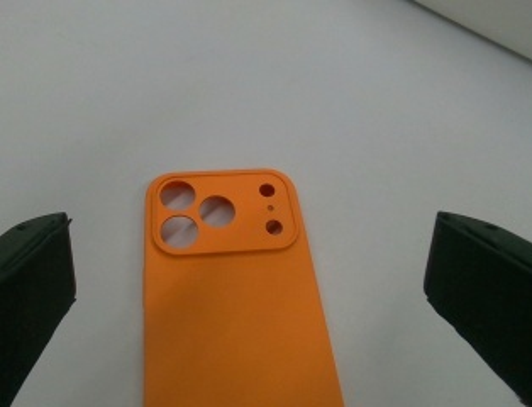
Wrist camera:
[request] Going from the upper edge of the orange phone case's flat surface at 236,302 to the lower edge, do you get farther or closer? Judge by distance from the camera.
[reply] closer
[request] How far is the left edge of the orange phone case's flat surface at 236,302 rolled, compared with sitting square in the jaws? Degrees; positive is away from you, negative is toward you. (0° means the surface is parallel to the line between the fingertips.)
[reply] -2
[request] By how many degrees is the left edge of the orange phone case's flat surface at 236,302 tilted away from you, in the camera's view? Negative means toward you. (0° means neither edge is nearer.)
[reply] -6
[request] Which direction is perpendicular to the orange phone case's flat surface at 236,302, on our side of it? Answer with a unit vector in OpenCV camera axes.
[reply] x=0.17, y=-0.48, z=-0.86
